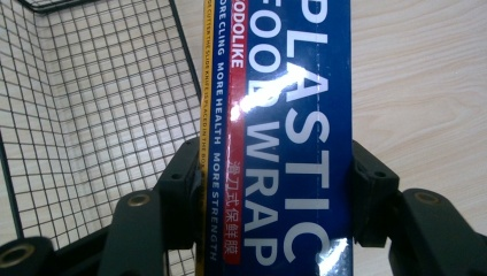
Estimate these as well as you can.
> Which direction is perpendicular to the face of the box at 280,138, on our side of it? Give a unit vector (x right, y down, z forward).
[0.08, -0.12, -0.99]
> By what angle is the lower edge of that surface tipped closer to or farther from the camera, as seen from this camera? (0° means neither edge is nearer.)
7 degrees closer to the camera
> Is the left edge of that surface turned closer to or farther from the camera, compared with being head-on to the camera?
closer to the camera
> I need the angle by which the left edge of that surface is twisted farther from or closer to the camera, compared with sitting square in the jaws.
5 degrees closer to the camera
